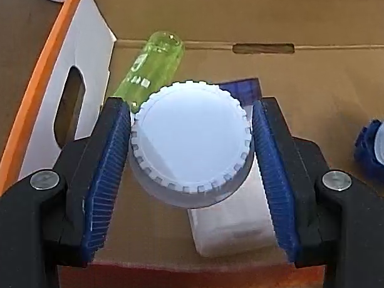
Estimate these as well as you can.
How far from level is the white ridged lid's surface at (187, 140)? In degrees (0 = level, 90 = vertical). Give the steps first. Normal (right, down, forward): x=-0.01, y=-0.32, z=-0.95
Up: x=0.03, y=-0.60, z=-0.80
Result: 18°.
